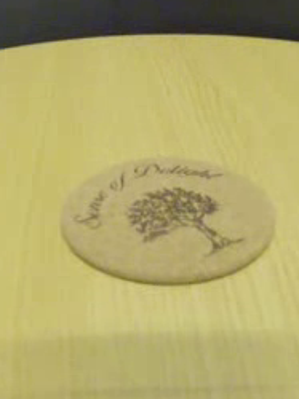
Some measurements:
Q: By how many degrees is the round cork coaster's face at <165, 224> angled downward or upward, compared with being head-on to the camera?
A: 47° up
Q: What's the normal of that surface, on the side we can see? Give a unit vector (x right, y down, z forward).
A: (-0.02, -0.77, -0.63)
